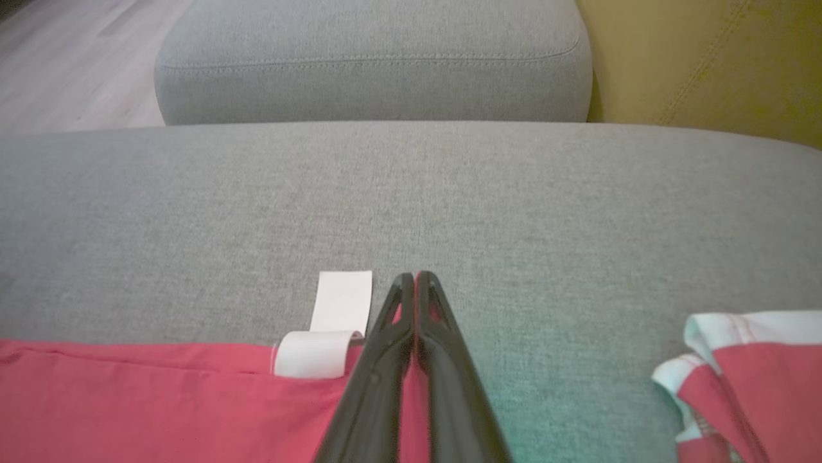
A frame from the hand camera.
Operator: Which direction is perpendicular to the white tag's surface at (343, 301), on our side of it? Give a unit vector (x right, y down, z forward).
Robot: [-0.05, -0.61, -0.79]
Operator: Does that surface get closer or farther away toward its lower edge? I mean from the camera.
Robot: closer
